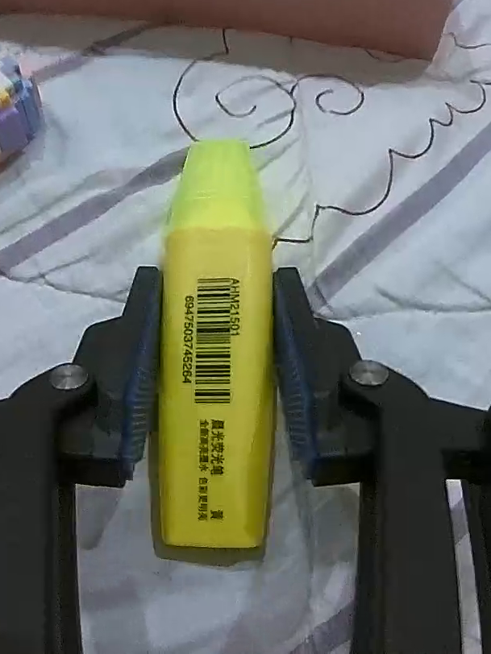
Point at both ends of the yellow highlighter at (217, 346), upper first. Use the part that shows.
(221, 140) and (213, 548)
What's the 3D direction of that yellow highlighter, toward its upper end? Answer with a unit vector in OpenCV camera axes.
[0.00, -0.98, 0.21]
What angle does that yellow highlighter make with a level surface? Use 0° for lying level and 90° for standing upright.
9°.
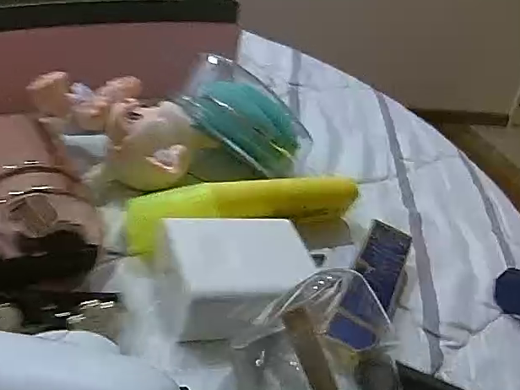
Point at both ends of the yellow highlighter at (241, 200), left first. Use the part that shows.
(123, 207) and (358, 196)
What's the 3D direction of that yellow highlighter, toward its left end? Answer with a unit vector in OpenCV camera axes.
[-0.83, 0.04, -0.55]
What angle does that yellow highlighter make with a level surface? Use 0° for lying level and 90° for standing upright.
3°.
